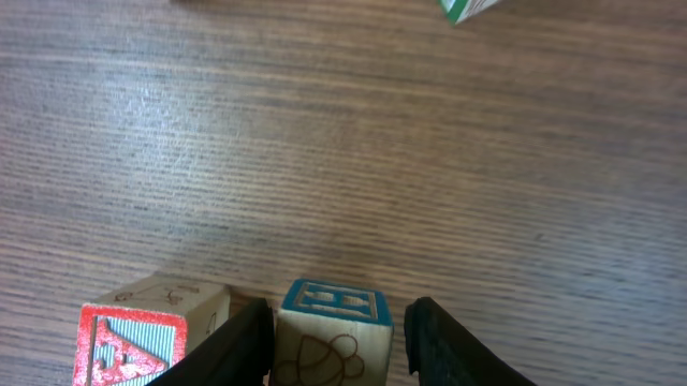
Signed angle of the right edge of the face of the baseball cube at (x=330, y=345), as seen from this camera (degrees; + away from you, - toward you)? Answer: -4
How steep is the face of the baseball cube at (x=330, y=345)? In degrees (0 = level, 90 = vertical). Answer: 3°
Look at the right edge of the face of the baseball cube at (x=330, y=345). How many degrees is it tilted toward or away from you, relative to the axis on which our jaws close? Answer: Toward me by 2°
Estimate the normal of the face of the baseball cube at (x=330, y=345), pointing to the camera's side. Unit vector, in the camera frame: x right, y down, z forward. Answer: (-0.03, -0.04, -1.00)
